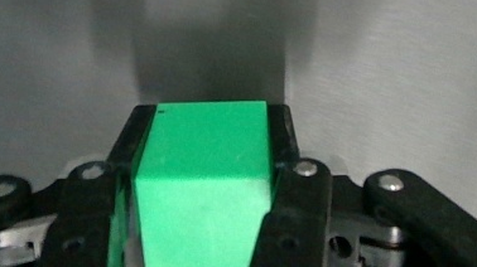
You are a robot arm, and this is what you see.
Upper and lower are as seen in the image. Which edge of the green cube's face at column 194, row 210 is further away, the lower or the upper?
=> the lower edge
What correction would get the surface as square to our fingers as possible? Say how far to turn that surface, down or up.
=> turn it 5° up
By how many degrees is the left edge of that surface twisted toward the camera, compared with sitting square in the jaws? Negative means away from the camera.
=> 0
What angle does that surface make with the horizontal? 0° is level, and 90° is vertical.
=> 7°
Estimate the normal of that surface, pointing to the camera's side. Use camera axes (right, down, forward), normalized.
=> x=-0.01, y=0.48, z=-0.88
